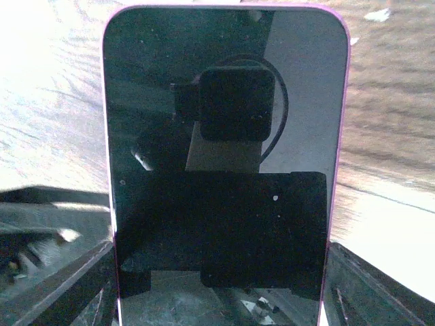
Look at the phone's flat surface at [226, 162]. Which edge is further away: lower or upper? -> lower
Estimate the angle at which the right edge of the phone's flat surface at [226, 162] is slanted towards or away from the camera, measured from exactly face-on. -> 0°
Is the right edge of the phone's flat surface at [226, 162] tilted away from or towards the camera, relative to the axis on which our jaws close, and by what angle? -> 2° towards
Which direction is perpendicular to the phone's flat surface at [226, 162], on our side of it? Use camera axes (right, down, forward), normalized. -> (-0.04, 0.18, -0.98)
